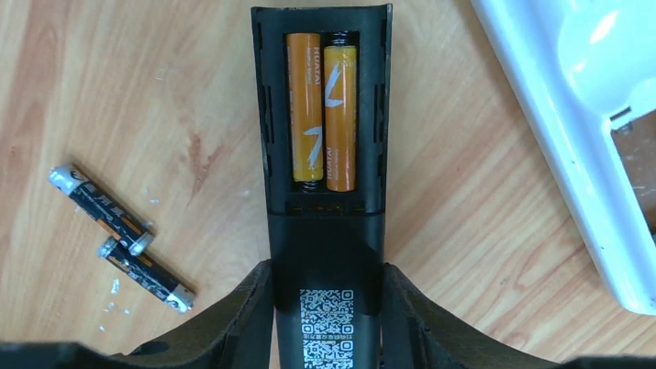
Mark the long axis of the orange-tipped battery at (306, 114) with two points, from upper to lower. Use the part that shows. (302, 33) and (310, 187)
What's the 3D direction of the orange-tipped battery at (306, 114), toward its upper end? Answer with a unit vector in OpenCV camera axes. [-0.03, -0.96, -0.27]
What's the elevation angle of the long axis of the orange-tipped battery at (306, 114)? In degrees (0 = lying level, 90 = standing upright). 3°
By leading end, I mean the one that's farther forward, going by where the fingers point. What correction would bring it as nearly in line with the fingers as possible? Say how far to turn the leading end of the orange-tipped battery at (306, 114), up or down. turn it 61° down
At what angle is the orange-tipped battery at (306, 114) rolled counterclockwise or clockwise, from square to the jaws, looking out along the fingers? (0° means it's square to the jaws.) 3° counterclockwise
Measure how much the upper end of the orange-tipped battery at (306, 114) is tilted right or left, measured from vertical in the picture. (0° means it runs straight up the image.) 3° left
